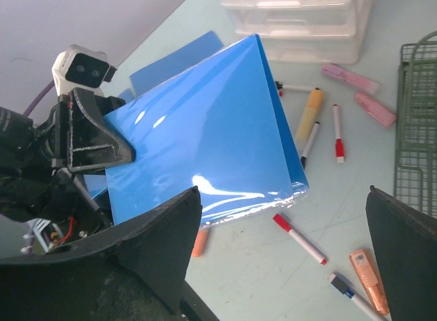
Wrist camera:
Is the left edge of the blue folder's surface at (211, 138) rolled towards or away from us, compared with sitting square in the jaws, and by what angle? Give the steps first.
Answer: Normal (right, down, forward): (-0.59, -0.10, -0.80)
Line between the fingertips: (0.97, 0.00, -0.22)
Result: away by 24°
